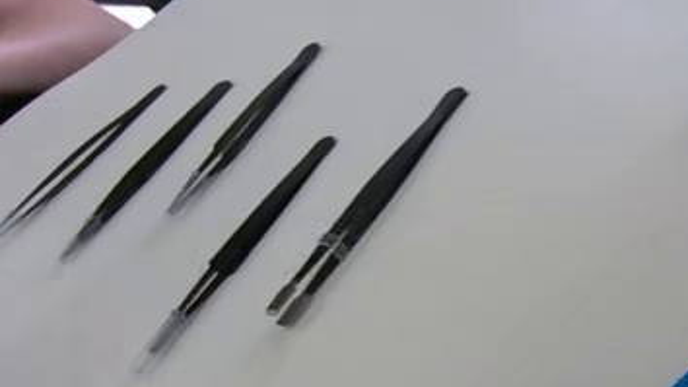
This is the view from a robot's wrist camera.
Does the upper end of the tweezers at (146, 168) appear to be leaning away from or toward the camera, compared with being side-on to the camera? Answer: Away from the camera
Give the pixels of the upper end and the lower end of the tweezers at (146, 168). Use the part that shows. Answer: (227, 80) and (61, 260)
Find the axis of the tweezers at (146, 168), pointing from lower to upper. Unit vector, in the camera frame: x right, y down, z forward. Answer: x=0.52, y=-0.71, z=0.48
